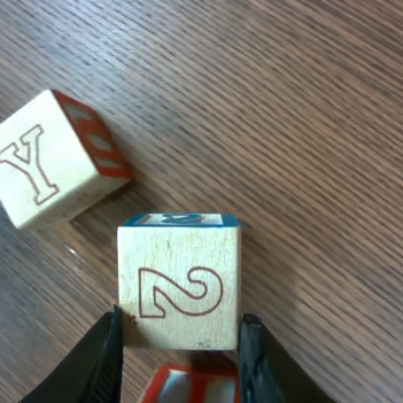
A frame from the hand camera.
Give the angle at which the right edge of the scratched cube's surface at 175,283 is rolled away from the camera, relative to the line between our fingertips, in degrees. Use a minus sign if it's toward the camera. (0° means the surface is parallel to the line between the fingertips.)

-4

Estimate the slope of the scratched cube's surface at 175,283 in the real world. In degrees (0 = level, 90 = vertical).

8 degrees

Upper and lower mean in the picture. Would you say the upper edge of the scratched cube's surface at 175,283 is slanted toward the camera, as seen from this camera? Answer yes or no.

Yes

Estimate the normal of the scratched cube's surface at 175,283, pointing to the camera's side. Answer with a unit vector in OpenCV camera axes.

(-0.02, 0.09, -1.00)

